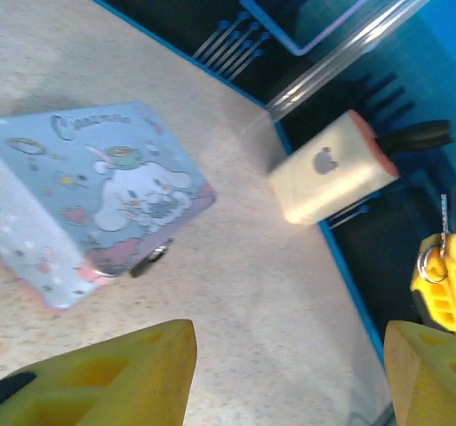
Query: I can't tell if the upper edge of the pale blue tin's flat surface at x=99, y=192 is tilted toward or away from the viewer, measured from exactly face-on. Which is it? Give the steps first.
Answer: Normal (right, down, forward): (0.69, -0.48, -0.54)
Result: away
